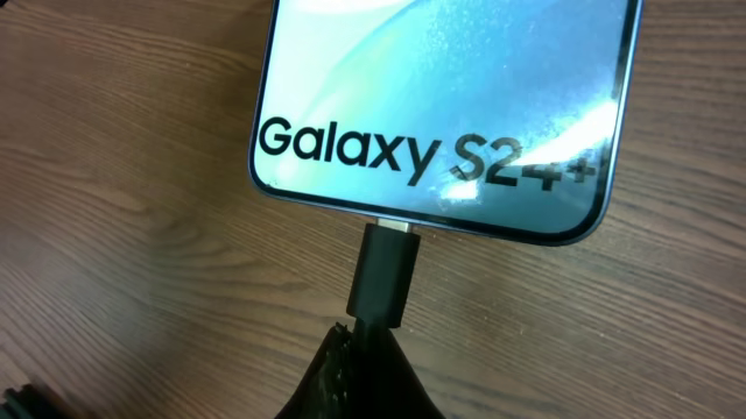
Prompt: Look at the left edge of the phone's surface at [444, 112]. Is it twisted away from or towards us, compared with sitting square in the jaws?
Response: Away

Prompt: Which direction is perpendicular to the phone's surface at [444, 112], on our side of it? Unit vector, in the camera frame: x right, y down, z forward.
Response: [-0.23, -0.01, -0.97]

